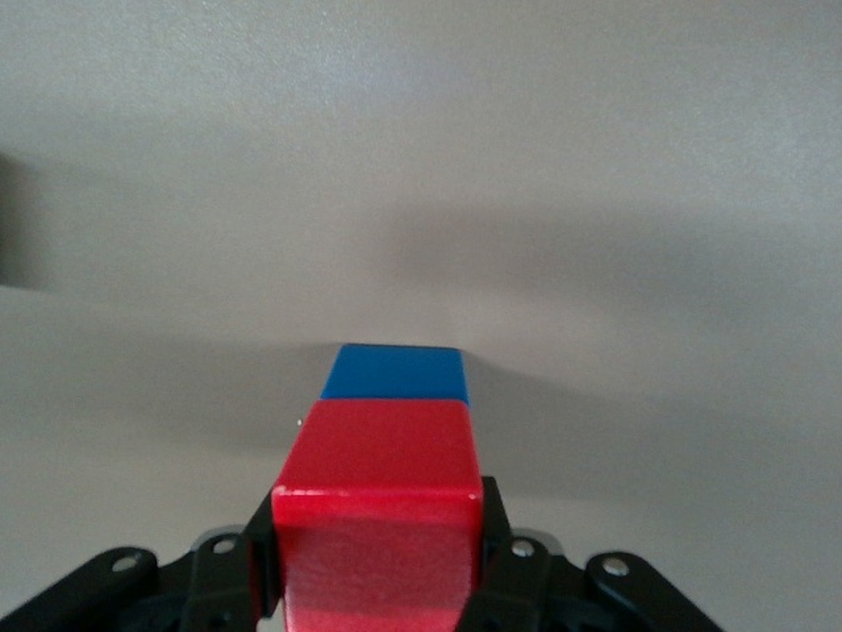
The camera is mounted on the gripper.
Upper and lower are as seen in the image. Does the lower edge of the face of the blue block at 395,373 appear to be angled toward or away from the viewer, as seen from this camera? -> toward
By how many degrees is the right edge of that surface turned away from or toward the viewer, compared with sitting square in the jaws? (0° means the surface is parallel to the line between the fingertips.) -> away by 3 degrees
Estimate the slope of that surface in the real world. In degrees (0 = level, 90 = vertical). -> 86 degrees
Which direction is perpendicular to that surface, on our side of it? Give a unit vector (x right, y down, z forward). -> (0.03, -0.93, -0.37)
